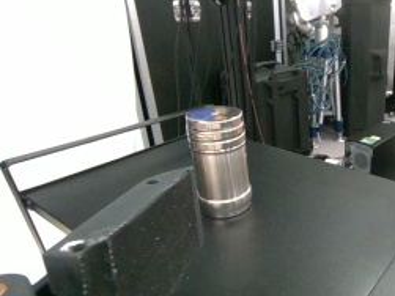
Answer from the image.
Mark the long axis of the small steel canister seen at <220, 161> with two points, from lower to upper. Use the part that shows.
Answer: <230, 217> and <209, 105>
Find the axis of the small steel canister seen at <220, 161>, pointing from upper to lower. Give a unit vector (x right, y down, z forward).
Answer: [0.18, 0.92, 0.35]
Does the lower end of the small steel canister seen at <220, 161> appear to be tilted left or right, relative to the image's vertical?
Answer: right
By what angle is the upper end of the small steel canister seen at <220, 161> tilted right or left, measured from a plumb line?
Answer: 2 degrees left
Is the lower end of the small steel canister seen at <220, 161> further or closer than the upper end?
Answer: further
